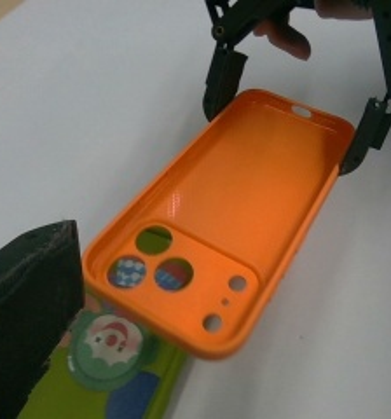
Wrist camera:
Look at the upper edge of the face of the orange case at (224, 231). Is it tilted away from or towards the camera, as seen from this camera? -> Away.
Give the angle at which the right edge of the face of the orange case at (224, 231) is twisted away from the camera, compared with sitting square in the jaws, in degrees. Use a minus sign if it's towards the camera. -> 5
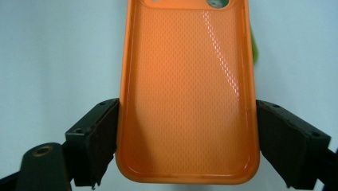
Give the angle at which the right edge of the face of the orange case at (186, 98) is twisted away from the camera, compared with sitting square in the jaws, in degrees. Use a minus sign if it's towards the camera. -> 0
